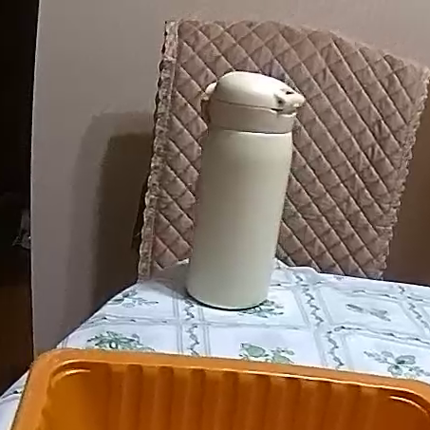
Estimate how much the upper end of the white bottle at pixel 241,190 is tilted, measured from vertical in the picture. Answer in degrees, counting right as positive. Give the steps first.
Ends: upper 254,72; lower 230,309
Result: 6
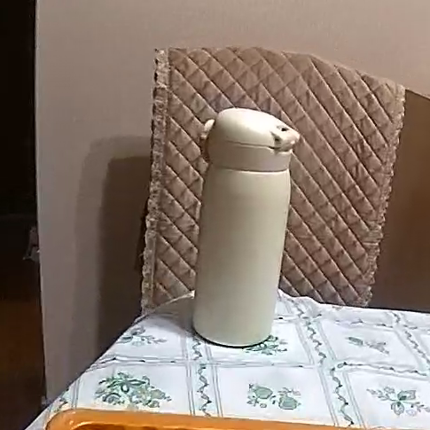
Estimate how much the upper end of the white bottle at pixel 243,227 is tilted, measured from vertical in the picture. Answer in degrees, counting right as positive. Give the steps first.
Ends: upper 255,110; lower 230,345
Result: 6
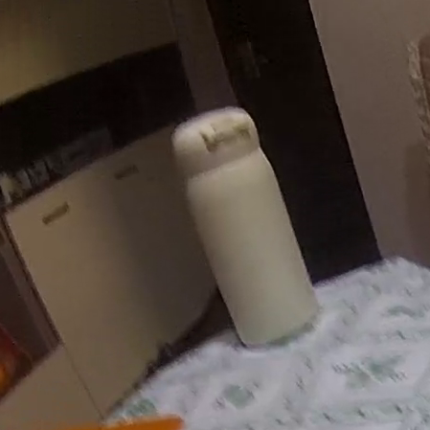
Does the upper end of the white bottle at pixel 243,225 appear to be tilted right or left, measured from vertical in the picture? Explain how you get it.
Ends: upper 206,112; lower 283,339
Result: Left
